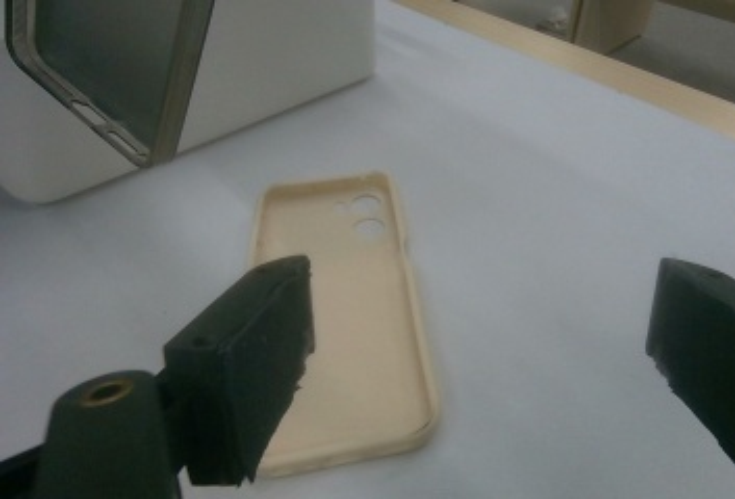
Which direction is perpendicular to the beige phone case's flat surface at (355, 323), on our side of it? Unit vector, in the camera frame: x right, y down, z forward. [-0.11, -0.68, -0.73]
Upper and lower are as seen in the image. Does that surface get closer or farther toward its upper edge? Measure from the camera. farther
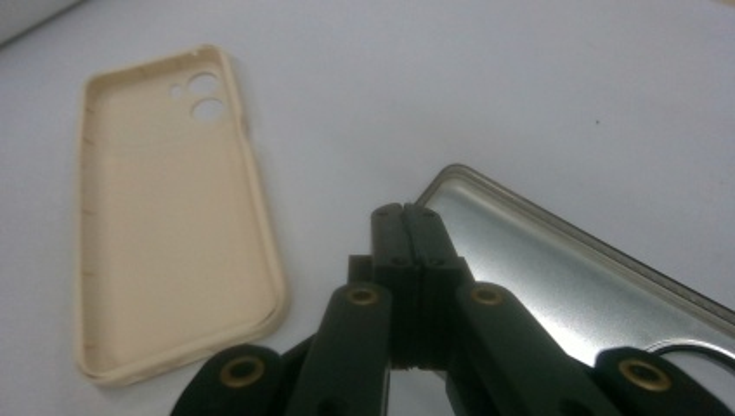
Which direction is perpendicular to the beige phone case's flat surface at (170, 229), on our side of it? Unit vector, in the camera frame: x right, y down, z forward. [-0.04, -0.46, -0.89]
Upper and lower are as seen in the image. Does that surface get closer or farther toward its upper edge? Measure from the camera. farther
